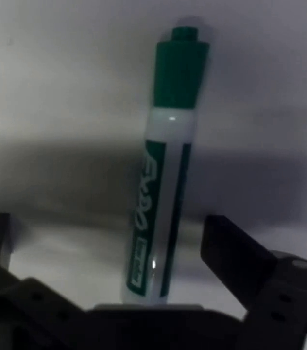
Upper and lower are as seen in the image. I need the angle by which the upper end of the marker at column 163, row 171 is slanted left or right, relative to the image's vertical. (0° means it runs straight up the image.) 9° right.
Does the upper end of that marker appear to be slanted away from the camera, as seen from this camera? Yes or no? No.
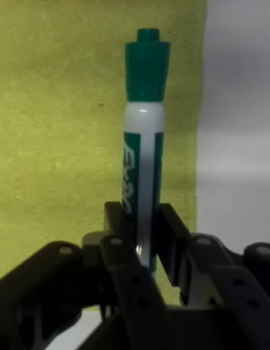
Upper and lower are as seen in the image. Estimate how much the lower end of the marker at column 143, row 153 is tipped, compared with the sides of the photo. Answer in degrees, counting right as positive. -1
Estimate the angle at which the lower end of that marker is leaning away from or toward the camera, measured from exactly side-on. 5° away from the camera.
